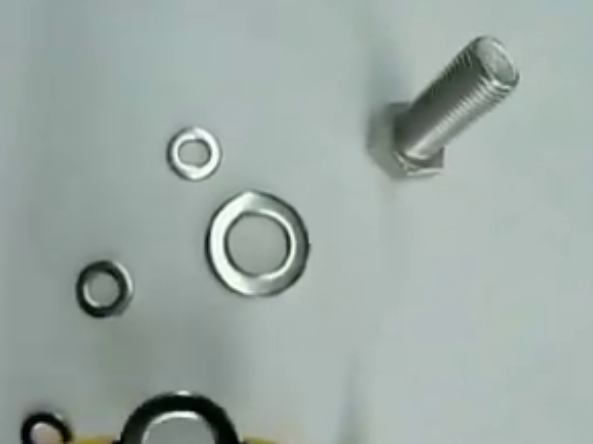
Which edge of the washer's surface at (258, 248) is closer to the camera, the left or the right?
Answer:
left
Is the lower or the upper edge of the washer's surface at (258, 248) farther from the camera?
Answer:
upper
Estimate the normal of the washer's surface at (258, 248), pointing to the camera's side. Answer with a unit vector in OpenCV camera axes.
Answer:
x=0.28, y=-0.24, z=-0.93
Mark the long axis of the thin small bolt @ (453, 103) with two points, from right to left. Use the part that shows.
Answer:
(509, 52) and (395, 154)
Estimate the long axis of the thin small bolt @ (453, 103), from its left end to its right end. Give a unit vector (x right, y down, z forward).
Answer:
x=0.34, y=-0.29, z=-0.90
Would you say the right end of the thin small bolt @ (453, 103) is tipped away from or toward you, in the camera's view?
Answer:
toward
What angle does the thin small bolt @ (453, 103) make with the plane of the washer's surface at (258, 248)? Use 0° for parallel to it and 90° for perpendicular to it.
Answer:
85 degrees
